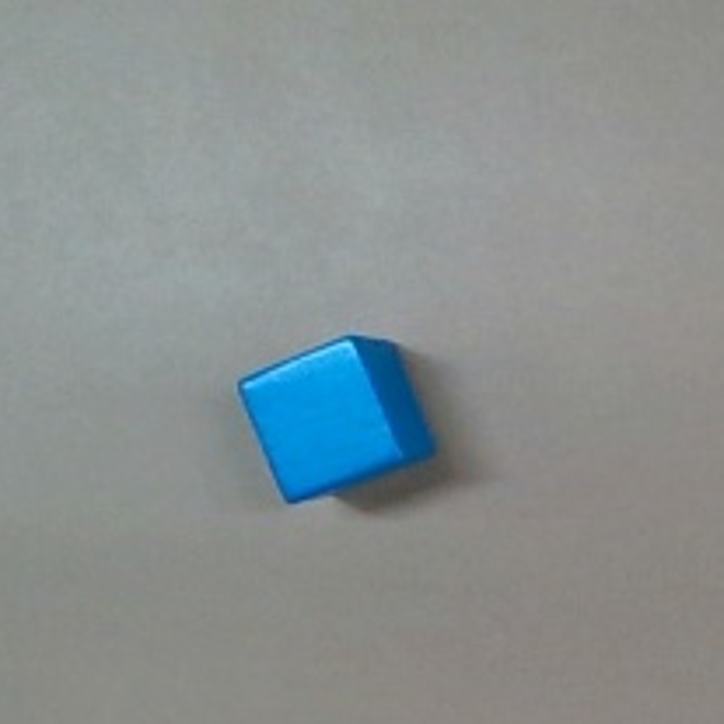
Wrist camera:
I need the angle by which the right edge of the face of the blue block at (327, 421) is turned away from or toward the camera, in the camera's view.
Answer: 18° toward.
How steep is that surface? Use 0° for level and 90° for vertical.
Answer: 2°.
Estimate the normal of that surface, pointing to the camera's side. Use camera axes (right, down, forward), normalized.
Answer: (-0.29, -0.04, -0.96)
